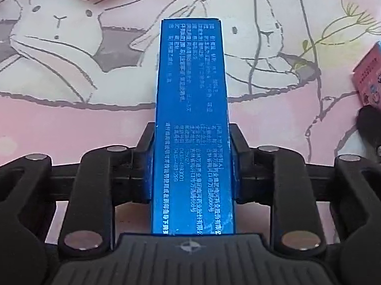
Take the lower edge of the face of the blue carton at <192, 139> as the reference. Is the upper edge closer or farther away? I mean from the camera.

Farther away.

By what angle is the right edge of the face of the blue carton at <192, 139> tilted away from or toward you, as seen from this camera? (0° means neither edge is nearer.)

2° toward.

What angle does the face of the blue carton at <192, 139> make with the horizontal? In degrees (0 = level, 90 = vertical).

9°.

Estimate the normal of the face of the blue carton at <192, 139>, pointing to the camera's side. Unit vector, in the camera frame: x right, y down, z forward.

(-0.03, -0.47, -0.88)

